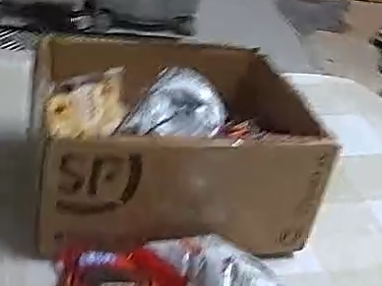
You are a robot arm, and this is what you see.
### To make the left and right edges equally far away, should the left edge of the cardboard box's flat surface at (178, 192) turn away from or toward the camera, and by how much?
Turn it 15° away from the camera.

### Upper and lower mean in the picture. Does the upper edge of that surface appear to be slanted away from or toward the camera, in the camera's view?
Toward.

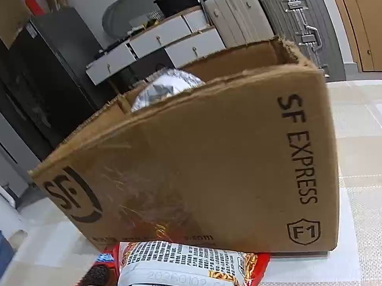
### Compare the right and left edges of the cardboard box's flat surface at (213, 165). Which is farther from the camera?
Left.

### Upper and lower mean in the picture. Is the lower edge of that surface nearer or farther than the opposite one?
Farther.

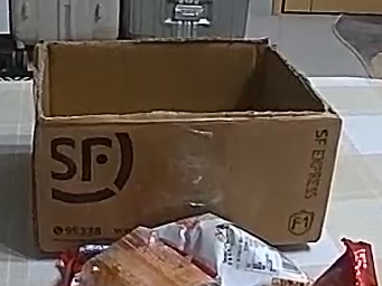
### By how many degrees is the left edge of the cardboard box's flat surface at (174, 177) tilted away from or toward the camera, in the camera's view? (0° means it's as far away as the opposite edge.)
8° toward.

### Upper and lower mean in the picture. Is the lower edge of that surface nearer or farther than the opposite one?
Farther.

